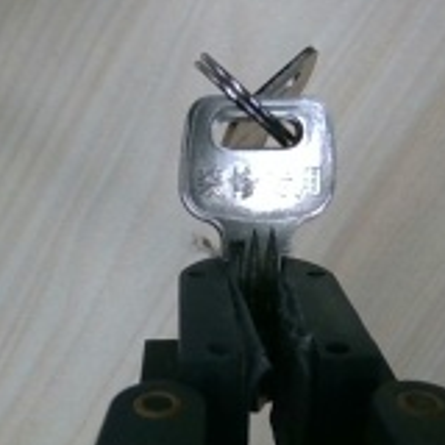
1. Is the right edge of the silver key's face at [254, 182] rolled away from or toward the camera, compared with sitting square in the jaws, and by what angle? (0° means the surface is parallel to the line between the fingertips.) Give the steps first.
Normal (right, down, forward): x=-0.04, y=0.01, z=-1.00
Line between the fingertips: x=1.00, y=0.00, z=0.03
Result: 4 degrees toward the camera
